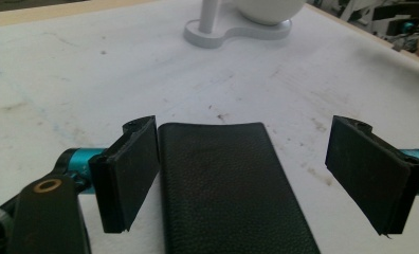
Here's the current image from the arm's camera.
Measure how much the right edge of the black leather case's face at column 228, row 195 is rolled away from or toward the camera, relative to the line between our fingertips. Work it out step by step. Normal (right, down, forward): [0.17, -0.68, -0.72]
Line between the fingertips: [1.00, 0.01, -0.06]
Result: Away from the camera by 12°
